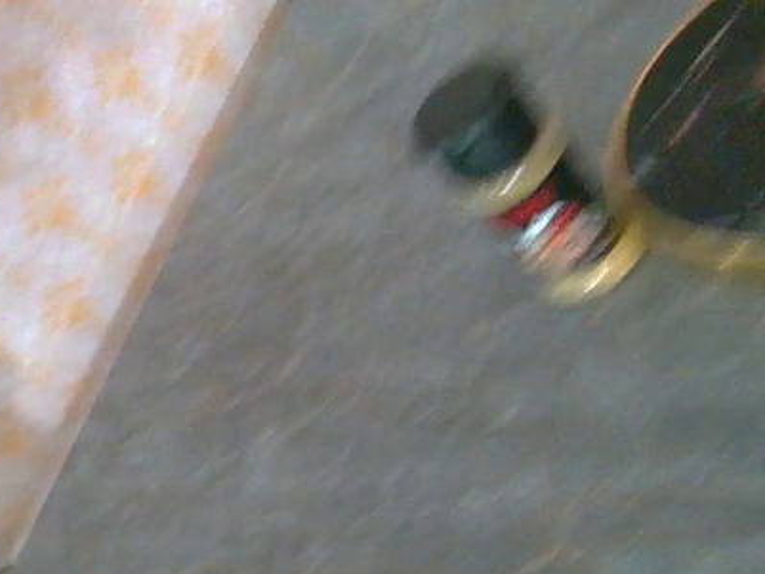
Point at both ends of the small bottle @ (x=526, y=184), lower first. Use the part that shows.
(x=607, y=289) and (x=445, y=80)
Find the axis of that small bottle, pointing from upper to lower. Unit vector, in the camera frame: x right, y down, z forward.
x=0.59, y=0.58, z=0.56
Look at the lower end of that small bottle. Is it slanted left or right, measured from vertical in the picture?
right
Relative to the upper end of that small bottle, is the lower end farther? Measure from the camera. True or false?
true
